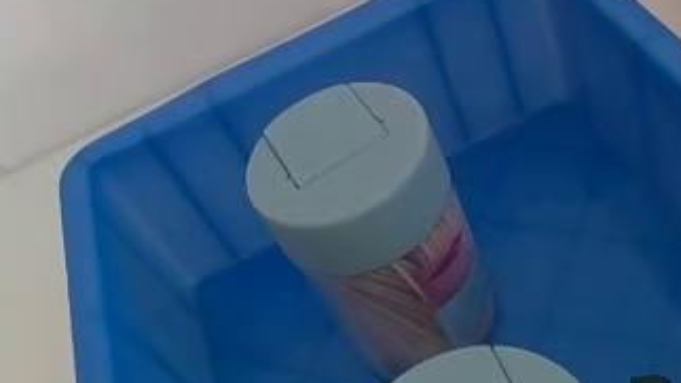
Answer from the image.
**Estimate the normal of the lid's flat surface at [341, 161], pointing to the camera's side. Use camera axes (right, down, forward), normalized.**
[-0.34, -0.60, -0.72]

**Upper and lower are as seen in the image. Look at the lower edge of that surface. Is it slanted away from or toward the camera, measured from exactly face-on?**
toward the camera

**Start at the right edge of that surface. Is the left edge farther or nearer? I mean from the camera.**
farther

